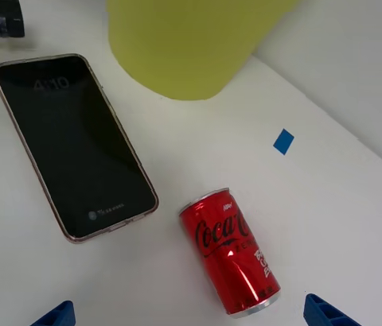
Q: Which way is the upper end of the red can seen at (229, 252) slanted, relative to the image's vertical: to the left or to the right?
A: to the left
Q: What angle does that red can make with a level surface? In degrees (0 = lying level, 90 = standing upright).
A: 2 degrees
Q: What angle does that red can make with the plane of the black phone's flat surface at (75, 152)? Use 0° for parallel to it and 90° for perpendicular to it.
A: 1 degree
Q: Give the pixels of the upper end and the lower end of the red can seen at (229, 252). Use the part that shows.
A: (204, 195) and (256, 311)
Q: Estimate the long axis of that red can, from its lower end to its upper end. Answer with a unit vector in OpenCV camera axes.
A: [-0.40, -0.87, 0.29]
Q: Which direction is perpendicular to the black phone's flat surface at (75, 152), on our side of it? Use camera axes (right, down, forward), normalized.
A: [0.36, -0.47, -0.81]
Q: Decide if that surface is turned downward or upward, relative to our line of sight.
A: upward
